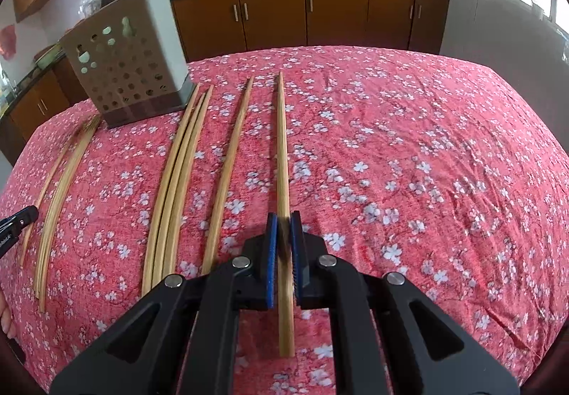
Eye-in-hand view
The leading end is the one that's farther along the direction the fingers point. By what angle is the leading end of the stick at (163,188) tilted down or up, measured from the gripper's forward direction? 35 degrees up
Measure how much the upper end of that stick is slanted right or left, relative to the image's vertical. 14 degrees right
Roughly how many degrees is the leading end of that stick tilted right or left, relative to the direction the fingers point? 6 degrees left
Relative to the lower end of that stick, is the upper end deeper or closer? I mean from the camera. Deeper
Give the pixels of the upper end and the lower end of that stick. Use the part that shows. (199,84) and (145,296)
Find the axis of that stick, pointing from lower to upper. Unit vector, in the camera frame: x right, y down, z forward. (-0.09, -0.85, 0.52)
